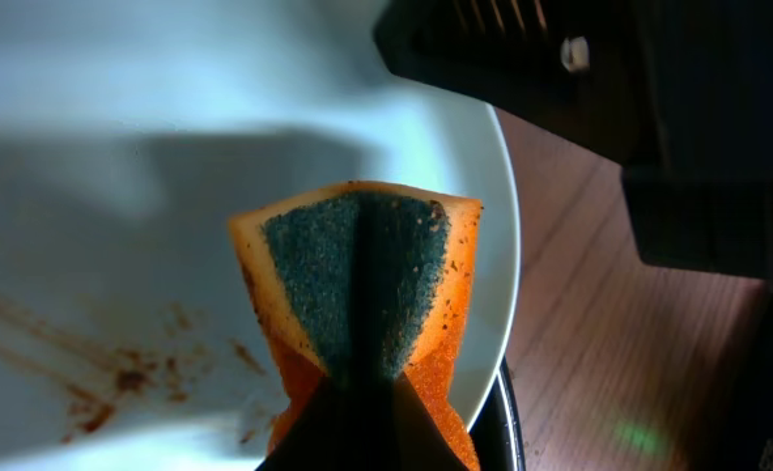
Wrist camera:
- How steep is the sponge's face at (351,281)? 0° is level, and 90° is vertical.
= 26°.
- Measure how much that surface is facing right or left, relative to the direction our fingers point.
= Left by 2°.
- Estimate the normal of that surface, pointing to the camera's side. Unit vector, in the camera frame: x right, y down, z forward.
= [0.03, -0.16, -0.99]
